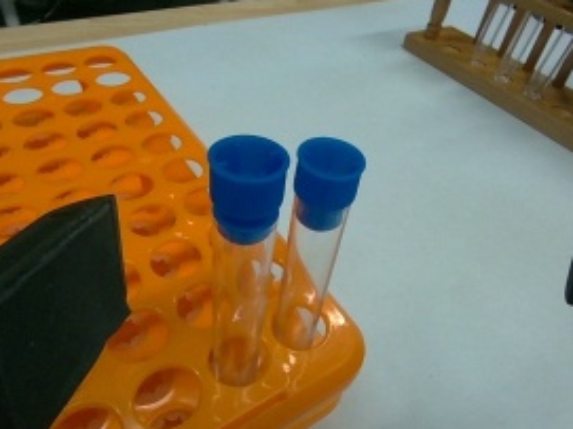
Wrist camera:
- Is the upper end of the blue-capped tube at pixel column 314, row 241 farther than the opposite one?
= no
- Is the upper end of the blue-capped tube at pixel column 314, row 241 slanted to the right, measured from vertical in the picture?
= yes
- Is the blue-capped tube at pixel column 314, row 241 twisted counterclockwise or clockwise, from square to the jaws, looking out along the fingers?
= CW
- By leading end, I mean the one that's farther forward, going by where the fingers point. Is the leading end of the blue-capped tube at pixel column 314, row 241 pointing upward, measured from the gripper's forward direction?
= no
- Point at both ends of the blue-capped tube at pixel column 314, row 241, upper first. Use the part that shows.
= column 338, row 139 and column 289, row 347
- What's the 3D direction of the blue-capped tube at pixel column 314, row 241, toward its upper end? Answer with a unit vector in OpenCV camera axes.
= (0.12, -0.73, -0.67)
